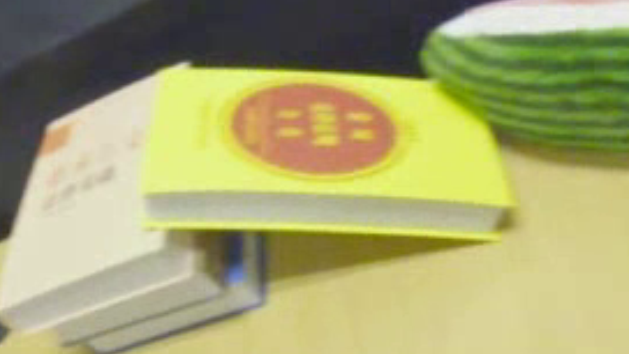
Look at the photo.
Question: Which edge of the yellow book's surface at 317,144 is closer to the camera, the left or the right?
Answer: The left edge.

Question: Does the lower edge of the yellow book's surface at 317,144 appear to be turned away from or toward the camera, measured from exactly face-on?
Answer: Toward the camera.

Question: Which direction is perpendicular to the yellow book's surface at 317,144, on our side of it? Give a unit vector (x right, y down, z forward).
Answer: (0.10, -0.74, -0.66)

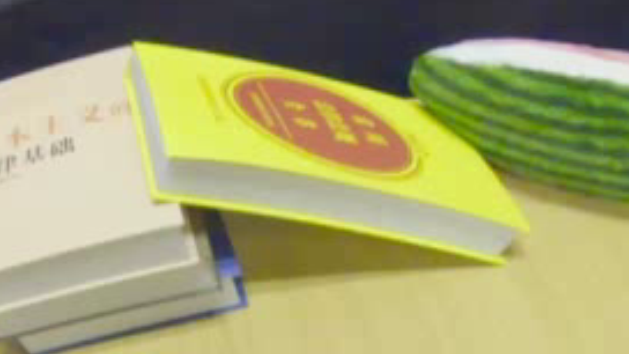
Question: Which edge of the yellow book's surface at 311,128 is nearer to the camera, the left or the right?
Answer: The left edge.

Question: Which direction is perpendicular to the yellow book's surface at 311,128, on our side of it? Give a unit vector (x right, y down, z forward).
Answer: (0.39, -0.77, -0.51)

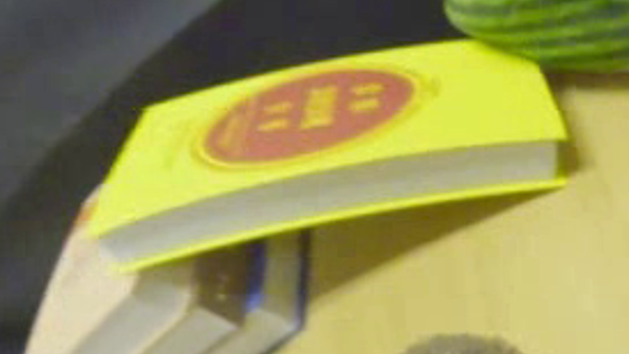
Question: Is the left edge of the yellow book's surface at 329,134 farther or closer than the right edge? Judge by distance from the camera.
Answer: Farther.

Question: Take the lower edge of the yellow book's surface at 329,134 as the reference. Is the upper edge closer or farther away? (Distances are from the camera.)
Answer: Farther away.

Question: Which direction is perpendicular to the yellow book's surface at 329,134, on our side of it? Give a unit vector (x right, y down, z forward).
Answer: (-0.24, -0.80, -0.55)

